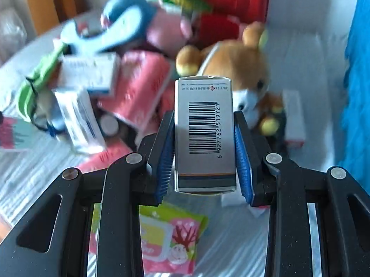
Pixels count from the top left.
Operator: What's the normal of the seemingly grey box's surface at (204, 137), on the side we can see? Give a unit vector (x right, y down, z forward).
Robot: x=-0.15, y=-0.09, z=-0.99
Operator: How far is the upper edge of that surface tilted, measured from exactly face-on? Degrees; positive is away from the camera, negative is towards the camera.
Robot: 5
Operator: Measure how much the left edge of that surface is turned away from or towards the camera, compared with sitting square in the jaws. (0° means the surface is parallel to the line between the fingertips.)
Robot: away from the camera by 4°
